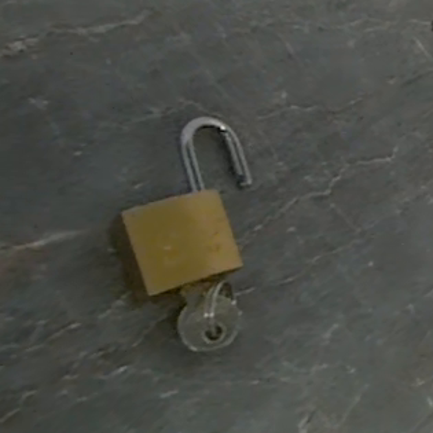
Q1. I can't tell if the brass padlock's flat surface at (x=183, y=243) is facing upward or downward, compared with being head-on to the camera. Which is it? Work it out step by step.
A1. Normal (right, down, forward): [0.38, -0.31, -0.87]
Result: up

